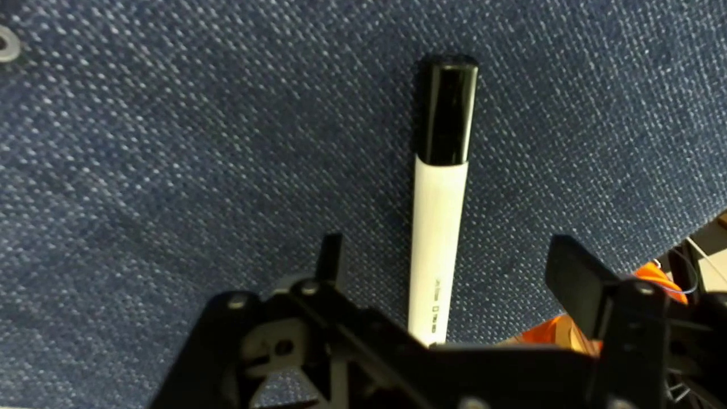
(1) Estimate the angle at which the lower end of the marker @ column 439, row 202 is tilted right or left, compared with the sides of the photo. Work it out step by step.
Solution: Ends: lower column 427, row 345; upper column 452, row 57
Result: 5° left
